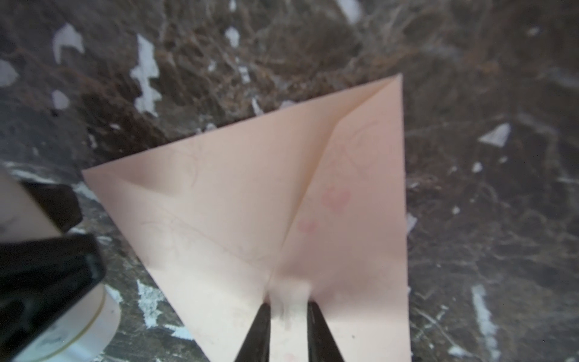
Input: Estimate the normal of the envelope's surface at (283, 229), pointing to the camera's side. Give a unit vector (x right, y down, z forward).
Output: (-0.10, 0.42, -0.90)
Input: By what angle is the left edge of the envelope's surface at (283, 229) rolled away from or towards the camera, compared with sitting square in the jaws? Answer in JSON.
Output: {"direction": "away", "degrees": 7}
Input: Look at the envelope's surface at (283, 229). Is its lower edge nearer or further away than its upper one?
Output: Further away.
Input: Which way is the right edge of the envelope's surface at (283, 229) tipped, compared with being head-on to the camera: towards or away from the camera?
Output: Towards.
